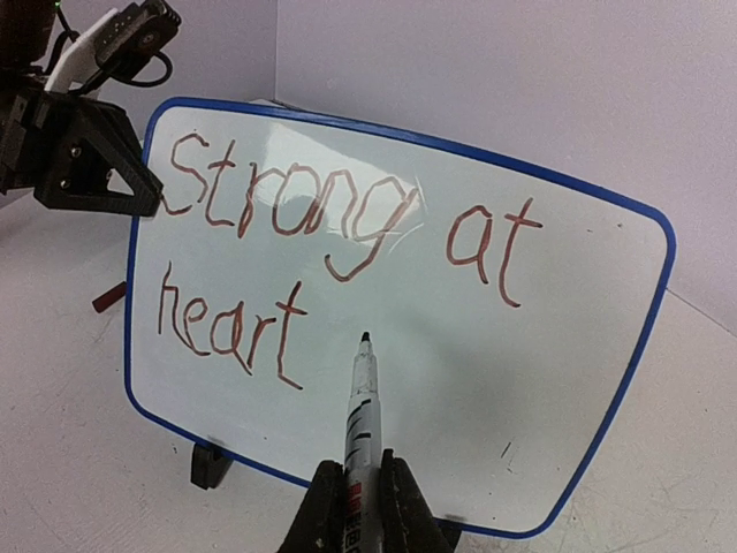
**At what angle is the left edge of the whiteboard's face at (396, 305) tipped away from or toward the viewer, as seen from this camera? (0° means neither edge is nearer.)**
7 degrees away

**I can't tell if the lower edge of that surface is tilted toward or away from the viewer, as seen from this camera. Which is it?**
away

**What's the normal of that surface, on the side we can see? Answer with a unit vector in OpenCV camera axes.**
(-0.19, 0.17, -0.97)

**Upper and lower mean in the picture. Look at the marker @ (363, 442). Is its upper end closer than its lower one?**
no

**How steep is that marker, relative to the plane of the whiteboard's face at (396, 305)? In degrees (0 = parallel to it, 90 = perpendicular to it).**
73 degrees

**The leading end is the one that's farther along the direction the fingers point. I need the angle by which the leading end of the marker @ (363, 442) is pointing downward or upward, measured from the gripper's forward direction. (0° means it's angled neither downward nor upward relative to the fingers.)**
2 degrees down

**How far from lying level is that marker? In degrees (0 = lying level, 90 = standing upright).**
19 degrees

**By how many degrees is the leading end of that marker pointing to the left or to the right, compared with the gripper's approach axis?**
2 degrees right

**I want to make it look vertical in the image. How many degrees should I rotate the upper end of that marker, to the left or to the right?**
turn it 1 degree left

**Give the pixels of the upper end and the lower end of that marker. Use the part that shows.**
(366, 332) and (360, 552)

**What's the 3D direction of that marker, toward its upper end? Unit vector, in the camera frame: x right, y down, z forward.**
(0.01, -0.41, 0.91)

